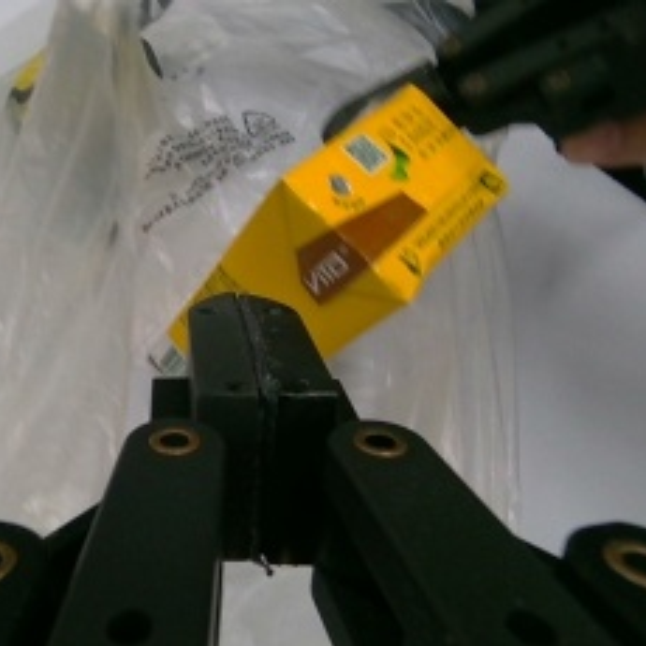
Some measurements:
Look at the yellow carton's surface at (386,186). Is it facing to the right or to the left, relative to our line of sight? right
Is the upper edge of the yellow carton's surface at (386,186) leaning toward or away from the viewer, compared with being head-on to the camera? away
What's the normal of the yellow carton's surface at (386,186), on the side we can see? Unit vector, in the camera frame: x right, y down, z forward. x=0.46, y=-0.43, z=-0.78
